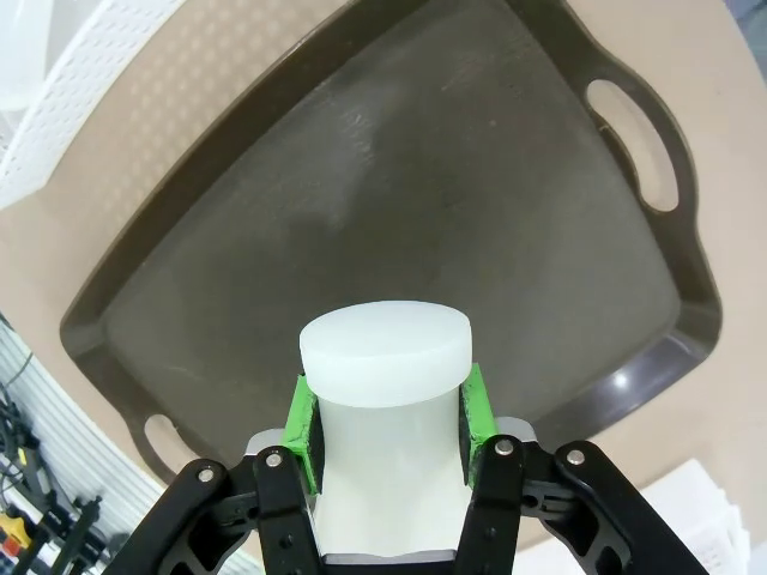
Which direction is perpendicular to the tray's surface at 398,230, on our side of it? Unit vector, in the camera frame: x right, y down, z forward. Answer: x=-0.08, y=0.37, z=-0.92
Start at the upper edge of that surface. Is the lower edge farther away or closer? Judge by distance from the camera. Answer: Farther away.
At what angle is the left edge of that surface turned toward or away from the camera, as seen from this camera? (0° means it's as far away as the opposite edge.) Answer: 3° away.
